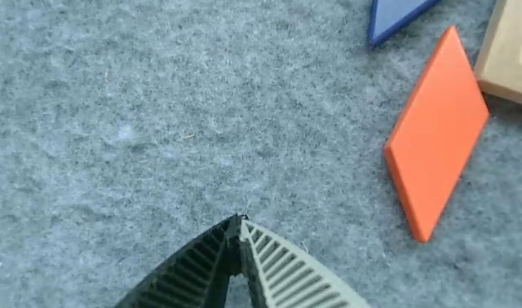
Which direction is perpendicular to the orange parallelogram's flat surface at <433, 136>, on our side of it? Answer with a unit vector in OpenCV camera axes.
(-0.05, -0.13, -0.99)
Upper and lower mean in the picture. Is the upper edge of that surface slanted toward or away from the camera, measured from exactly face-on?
Away from the camera.
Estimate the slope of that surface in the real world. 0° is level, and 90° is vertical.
0°.
